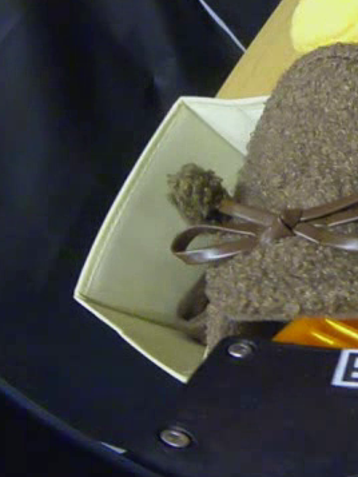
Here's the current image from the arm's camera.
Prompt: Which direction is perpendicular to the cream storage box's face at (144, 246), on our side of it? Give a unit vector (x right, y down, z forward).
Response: x=0.38, y=0.32, z=-0.87

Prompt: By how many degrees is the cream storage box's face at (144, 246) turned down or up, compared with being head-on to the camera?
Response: Down by 21°.

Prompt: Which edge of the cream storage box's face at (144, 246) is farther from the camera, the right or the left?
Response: Right.

